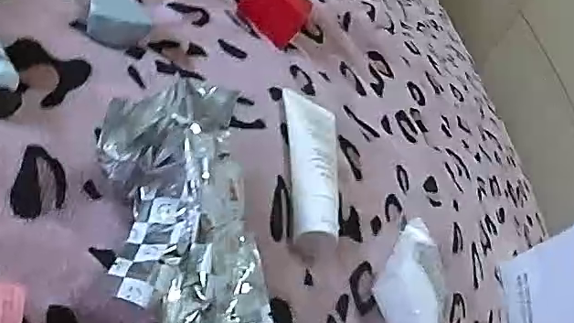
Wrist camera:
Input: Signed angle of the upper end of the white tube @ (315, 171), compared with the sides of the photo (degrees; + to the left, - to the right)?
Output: 4
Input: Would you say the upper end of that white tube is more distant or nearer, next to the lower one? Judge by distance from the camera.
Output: more distant
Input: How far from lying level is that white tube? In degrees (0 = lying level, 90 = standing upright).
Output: 2°
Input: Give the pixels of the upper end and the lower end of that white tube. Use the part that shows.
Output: (305, 86) and (318, 257)
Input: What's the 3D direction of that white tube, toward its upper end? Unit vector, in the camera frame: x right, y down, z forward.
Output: x=-0.04, y=-0.77, z=0.64
